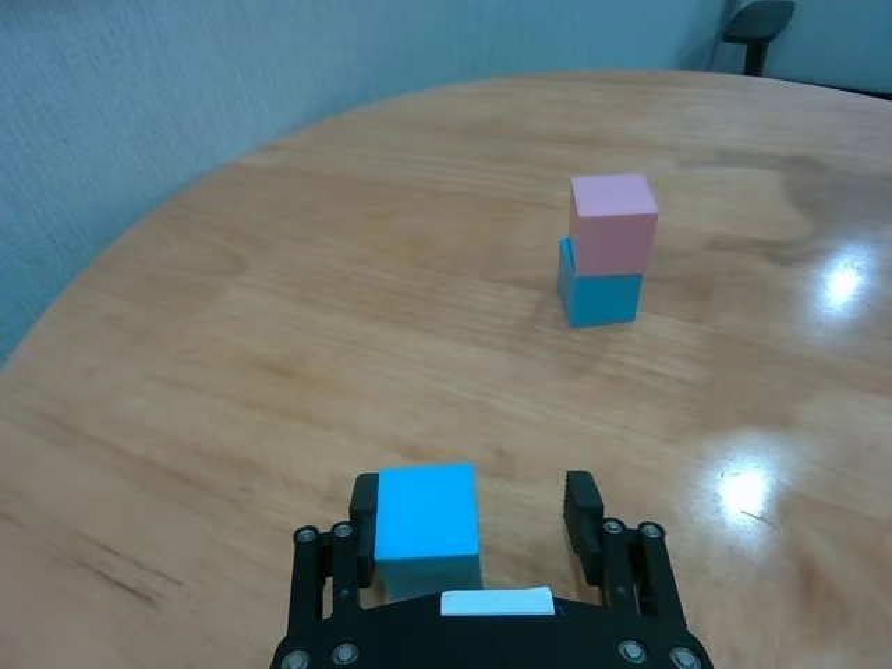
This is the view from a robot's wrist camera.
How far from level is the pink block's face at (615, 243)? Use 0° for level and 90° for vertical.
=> 89 degrees.
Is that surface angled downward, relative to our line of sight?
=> Yep.
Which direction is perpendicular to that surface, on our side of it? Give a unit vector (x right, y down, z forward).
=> x=-0.02, y=0.71, z=-0.70
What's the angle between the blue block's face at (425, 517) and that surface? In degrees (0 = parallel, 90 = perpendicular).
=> 87 degrees.
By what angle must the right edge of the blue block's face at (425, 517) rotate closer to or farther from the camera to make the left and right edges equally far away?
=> Turn it farther from the camera by 8 degrees.
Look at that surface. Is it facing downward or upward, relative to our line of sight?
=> Up.
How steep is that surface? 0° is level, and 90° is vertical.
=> 2 degrees.
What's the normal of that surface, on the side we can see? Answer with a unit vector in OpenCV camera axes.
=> x=-0.09, y=-0.74, z=-0.67
